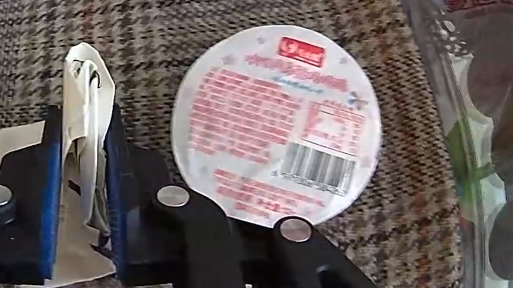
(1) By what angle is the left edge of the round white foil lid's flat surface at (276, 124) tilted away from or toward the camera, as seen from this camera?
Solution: 11 deg toward the camera
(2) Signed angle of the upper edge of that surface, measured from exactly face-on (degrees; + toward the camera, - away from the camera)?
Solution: -24
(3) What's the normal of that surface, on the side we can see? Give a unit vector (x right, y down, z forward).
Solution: [0.14, -0.36, -0.92]
